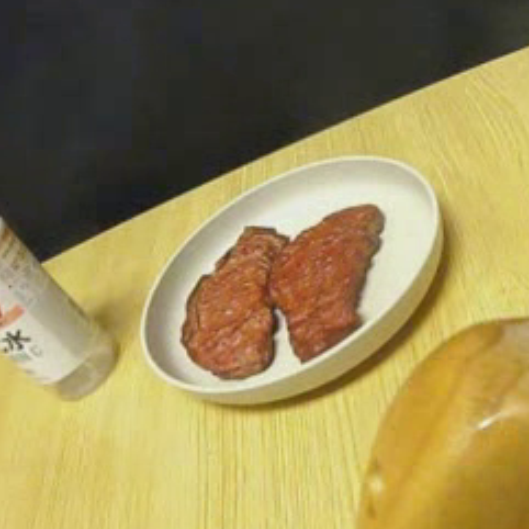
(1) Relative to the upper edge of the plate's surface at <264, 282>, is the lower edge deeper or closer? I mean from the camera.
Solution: Closer
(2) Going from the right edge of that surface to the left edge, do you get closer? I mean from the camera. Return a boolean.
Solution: False
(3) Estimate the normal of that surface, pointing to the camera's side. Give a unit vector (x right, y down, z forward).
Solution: x=-0.51, y=-0.66, z=-0.56
